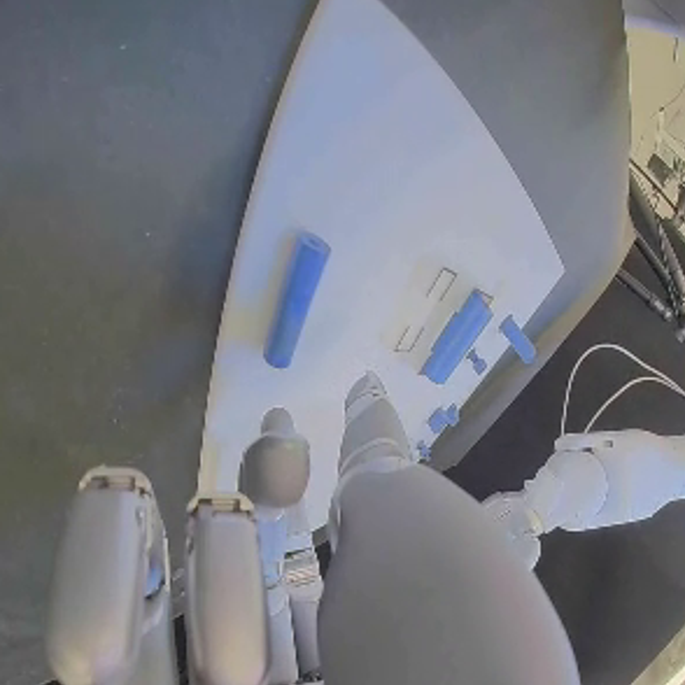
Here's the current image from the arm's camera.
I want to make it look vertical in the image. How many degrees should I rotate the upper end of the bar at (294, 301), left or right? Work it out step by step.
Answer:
Ends: upper (317, 236); lower (274, 367)
Result: Turn it 18° left.
